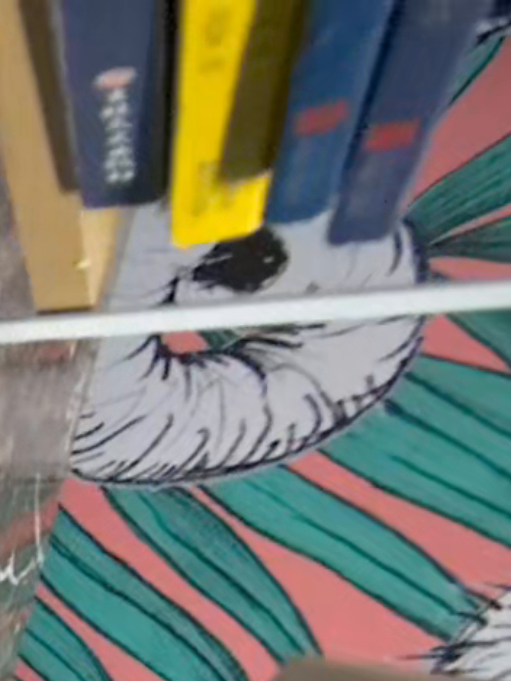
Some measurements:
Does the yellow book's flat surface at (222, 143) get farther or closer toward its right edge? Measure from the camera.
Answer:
closer
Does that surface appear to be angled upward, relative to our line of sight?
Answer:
no
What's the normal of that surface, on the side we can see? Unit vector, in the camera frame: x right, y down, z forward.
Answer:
[-0.21, 0.93, -0.31]
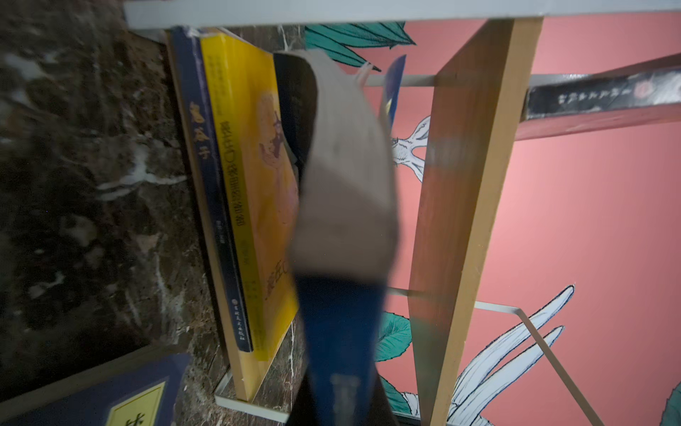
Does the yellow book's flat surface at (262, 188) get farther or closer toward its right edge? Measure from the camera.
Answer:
farther
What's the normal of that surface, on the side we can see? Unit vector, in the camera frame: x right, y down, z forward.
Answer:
[0.98, 0.08, -0.20]
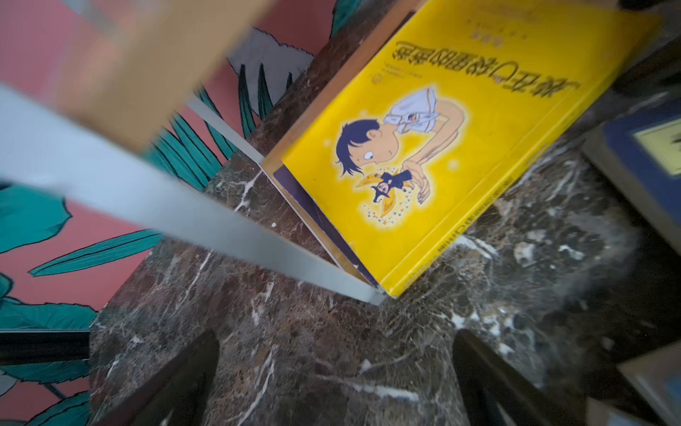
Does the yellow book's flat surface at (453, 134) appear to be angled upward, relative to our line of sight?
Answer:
yes
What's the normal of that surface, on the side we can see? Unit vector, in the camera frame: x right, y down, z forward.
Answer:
[-0.39, -0.33, -0.86]
